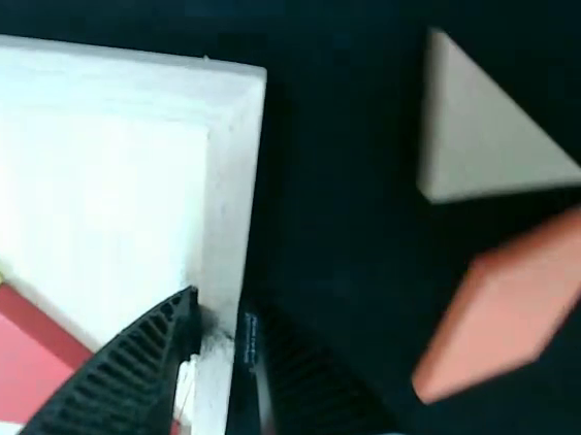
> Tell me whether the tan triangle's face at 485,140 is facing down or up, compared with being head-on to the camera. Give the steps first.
Normal (right, down, forward): [0.07, 0.53, -0.85]
Result: down
